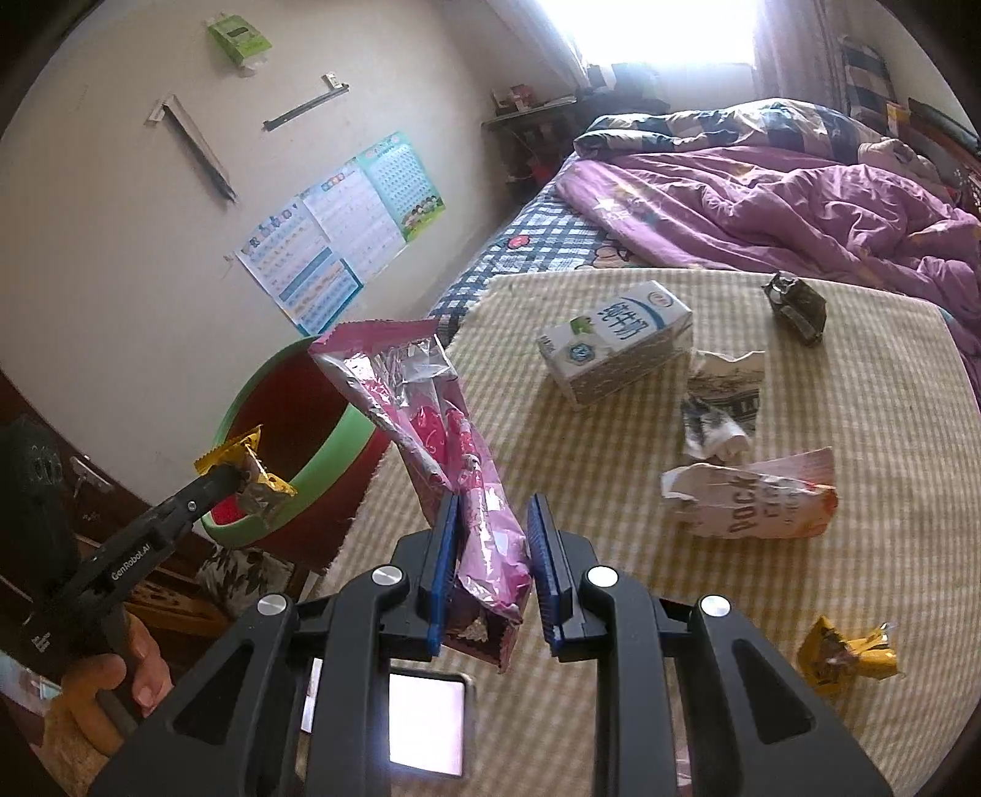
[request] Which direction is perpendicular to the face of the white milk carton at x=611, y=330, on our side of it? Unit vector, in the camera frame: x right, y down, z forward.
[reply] (-0.37, -0.57, -0.73)
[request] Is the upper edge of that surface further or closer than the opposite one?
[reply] Further.
